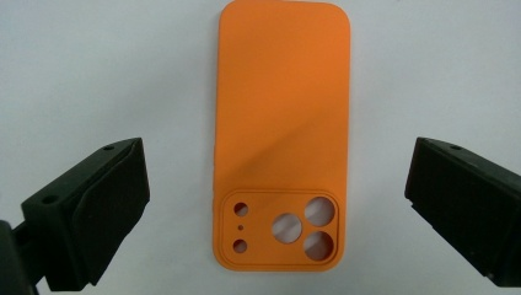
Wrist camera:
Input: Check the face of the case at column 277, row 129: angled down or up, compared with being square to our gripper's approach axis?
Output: Up
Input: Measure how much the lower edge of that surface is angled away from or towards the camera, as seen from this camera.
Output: 4 degrees towards the camera
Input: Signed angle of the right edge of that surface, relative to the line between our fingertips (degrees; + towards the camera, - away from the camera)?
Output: -2
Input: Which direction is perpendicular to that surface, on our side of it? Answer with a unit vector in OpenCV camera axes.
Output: (0.03, 0.00, -1.00)
